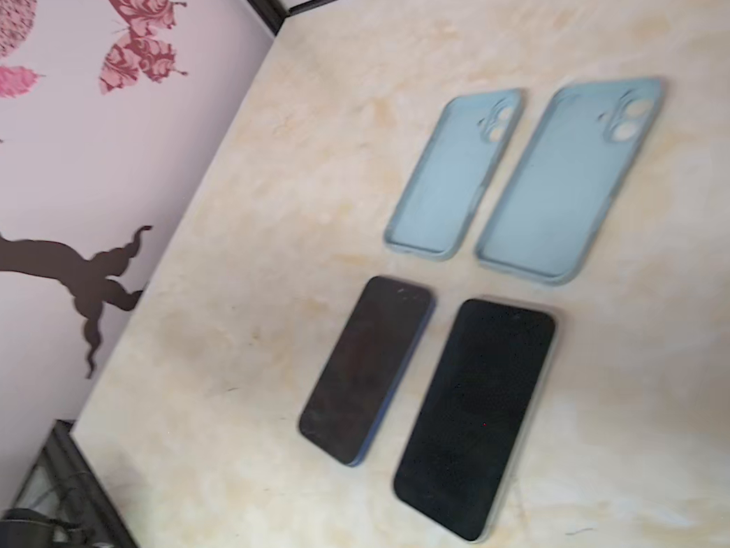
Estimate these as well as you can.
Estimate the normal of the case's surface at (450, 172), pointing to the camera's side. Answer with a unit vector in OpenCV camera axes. [-0.54, -0.45, -0.71]
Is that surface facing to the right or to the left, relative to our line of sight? to the left
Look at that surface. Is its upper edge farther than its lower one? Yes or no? yes
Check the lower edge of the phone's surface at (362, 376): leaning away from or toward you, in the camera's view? toward me
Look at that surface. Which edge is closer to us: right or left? the right edge
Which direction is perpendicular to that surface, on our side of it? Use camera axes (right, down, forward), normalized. [-0.52, -0.48, -0.71]
